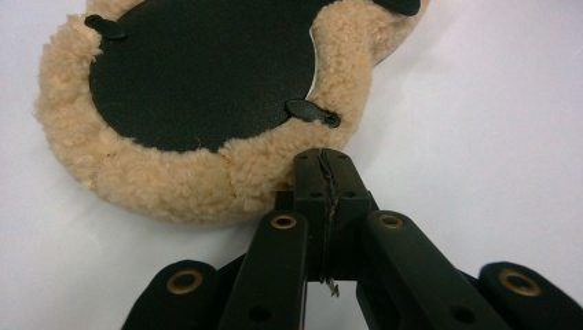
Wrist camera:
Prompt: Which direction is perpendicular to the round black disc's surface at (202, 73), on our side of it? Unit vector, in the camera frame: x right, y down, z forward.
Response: [-0.01, -0.32, -0.95]

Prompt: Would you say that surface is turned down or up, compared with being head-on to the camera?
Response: up

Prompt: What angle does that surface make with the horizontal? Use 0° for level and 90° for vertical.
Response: 7°

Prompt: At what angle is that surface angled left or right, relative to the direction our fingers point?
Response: 1° left

